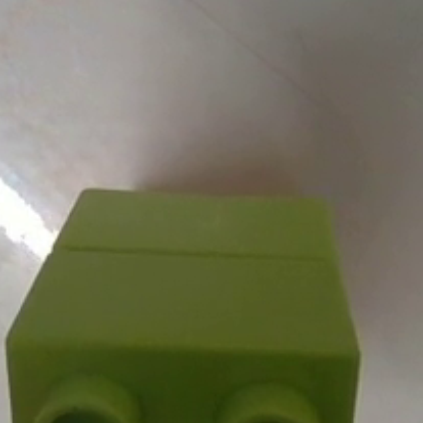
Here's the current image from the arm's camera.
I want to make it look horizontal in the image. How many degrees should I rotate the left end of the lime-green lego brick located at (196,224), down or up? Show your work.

Ends: left (57,217); right (337,232)
Result: turn it 3 degrees down

